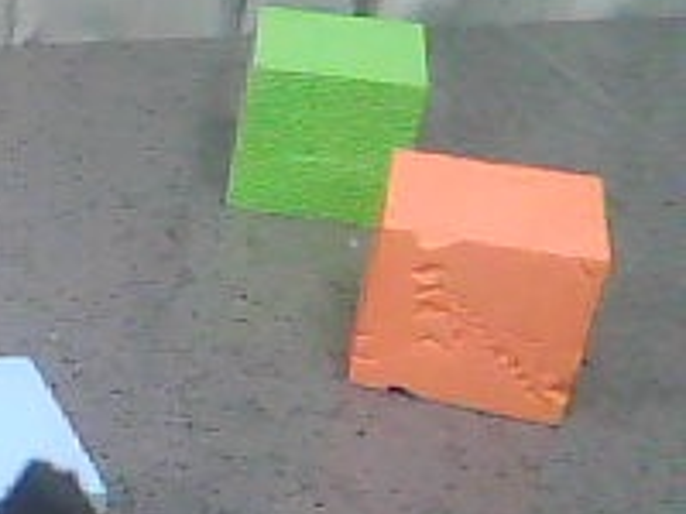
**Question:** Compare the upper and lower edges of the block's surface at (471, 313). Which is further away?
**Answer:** the lower edge

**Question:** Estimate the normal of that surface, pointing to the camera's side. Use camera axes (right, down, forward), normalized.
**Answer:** (-0.08, 0.47, -0.88)

